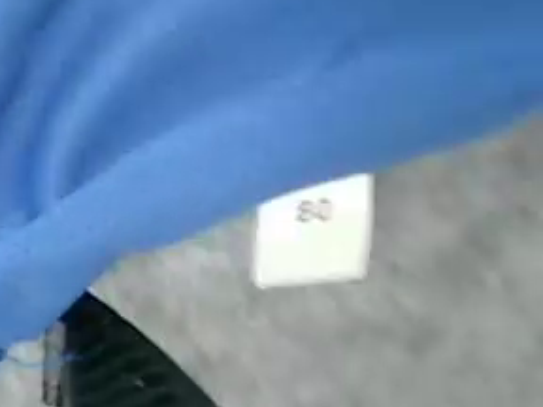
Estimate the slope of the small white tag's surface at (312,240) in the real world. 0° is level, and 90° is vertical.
3°.

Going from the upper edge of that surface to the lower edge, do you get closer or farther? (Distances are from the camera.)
Farther.

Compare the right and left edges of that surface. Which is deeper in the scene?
Right.

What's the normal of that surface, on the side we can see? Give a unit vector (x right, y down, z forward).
[0.33, 0.42, -0.85]

